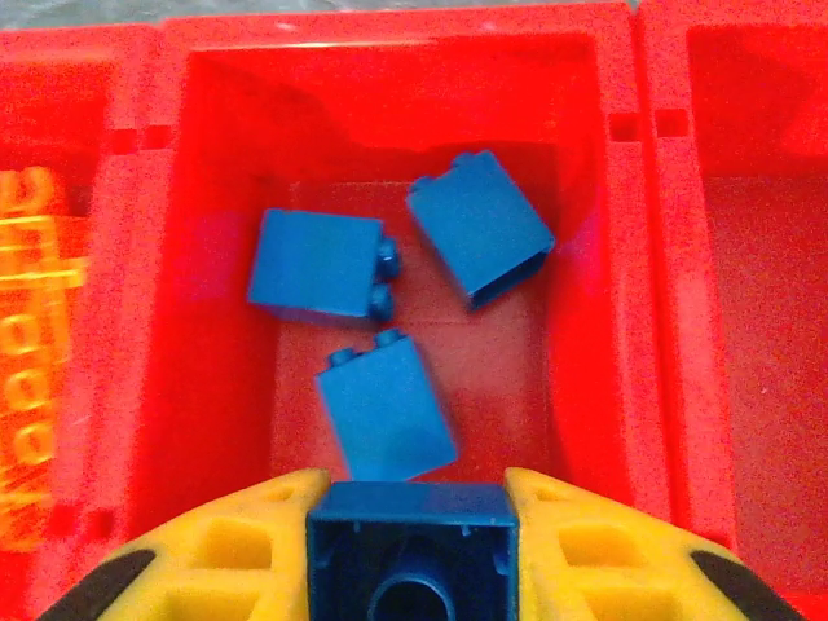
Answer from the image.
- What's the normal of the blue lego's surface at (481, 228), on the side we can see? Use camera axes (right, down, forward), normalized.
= x=-0.10, y=-0.19, z=-0.98
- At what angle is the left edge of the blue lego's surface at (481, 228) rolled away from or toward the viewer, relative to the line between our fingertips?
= away by 5 deg
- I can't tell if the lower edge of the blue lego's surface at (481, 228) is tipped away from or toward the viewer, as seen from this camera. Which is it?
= toward
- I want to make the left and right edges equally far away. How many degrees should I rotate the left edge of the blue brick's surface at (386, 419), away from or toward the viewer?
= turn it toward the viewer by 12 deg
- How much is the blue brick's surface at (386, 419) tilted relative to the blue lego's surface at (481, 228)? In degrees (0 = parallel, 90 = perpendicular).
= 3 deg
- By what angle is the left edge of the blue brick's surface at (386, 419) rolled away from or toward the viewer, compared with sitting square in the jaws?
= away by 8 deg
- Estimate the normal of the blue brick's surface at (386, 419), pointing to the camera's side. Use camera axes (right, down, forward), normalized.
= x=-0.15, y=-0.20, z=-0.97
